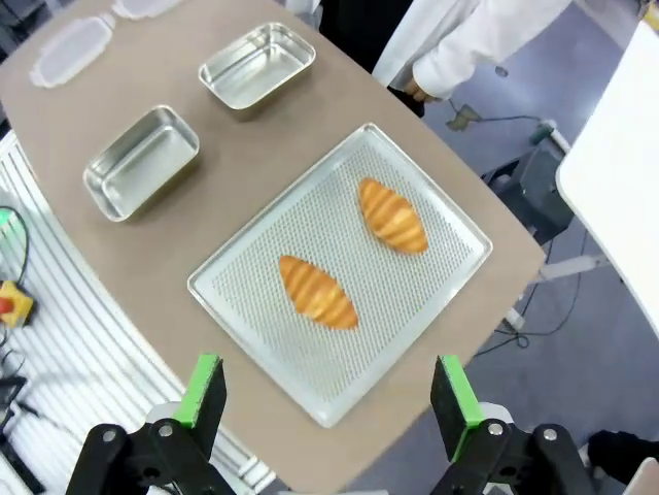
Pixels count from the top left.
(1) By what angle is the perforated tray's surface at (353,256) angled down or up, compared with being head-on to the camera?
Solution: Up by 10°.
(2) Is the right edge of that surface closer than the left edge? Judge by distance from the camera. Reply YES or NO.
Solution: NO
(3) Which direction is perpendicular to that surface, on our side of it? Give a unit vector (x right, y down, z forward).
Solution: [0.11, -0.20, -0.97]
